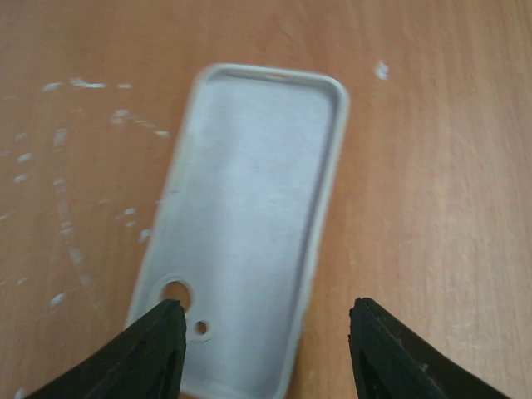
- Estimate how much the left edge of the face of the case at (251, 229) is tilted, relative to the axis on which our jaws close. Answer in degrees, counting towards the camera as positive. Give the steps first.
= Normal (right, down, forward): [-0.16, -0.20, -0.97]
Line between the fingertips: [1.00, -0.01, -0.01]
Result: -9
